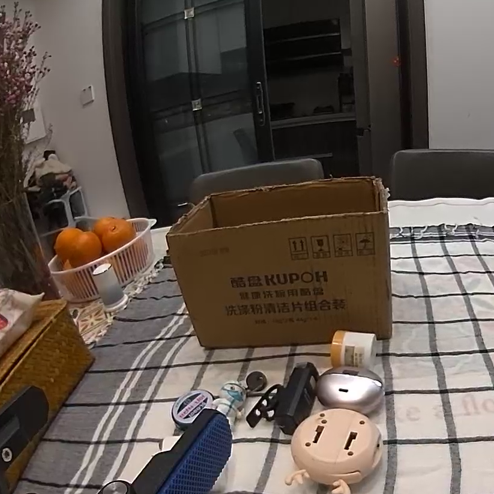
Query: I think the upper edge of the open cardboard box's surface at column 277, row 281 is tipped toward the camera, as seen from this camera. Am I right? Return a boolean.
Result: True
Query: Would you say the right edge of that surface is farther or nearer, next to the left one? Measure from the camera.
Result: Nearer.
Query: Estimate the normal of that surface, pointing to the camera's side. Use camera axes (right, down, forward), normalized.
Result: [-0.27, 0.41, -0.87]
